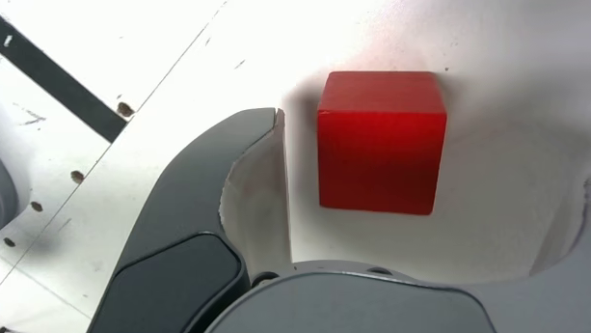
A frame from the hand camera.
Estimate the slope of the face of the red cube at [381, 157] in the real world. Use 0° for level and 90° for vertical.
3°
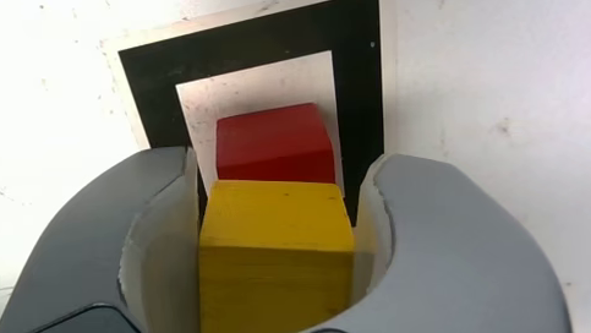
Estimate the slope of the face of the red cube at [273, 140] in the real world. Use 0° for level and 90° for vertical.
88°
